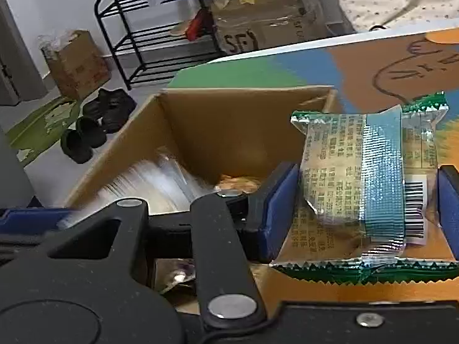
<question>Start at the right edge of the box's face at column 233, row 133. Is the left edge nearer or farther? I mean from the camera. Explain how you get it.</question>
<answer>Normal (right, down, forward): x=-0.42, y=0.64, z=-0.64
Result: farther</answer>
